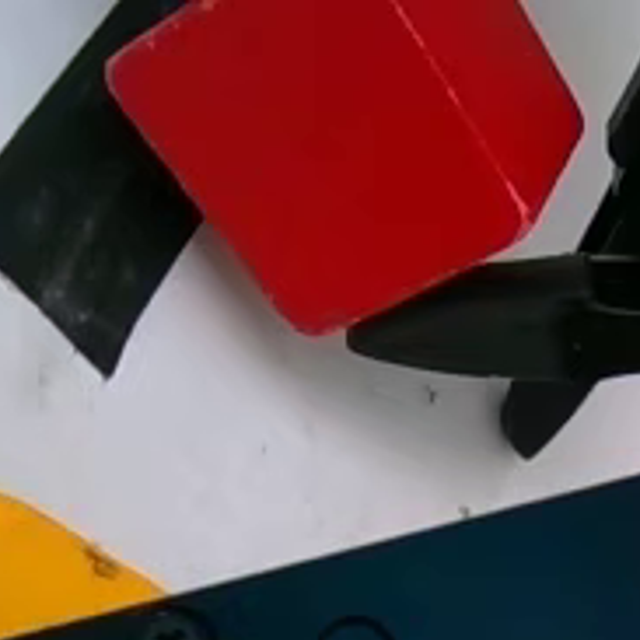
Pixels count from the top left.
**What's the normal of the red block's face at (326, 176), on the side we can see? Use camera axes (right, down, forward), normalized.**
[-0.27, 0.38, -0.89]

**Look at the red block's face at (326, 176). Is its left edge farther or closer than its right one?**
Farther

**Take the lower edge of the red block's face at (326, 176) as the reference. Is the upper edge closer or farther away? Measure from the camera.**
Closer

